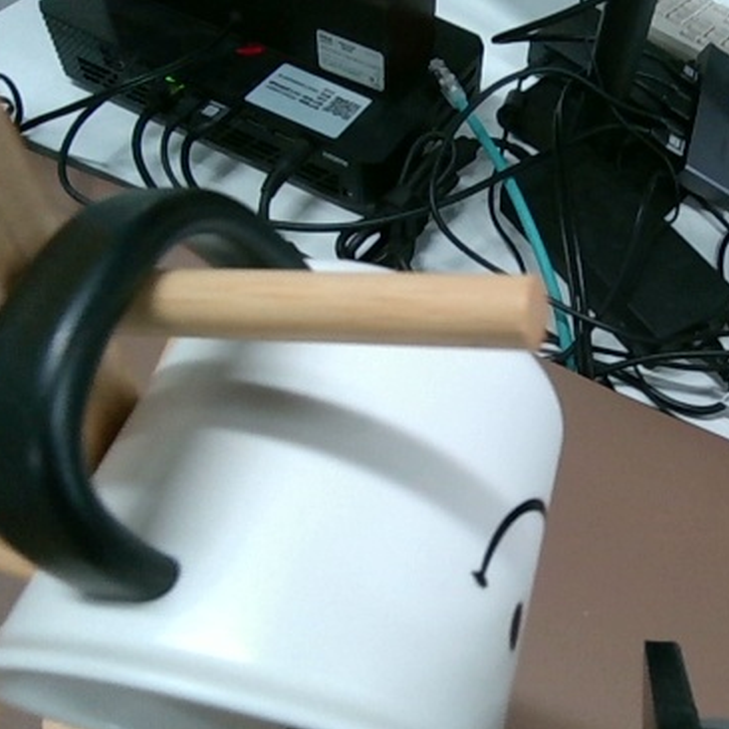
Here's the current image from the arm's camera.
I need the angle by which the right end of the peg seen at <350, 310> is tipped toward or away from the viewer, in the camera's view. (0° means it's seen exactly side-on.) 35 degrees toward
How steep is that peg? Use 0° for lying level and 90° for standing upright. 22 degrees
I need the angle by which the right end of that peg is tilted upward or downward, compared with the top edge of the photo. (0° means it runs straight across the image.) 2 degrees down
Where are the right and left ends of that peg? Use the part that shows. <548, 317> and <121, 302>
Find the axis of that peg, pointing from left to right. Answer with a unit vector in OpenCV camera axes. x=0.85, y=0.04, z=-0.52
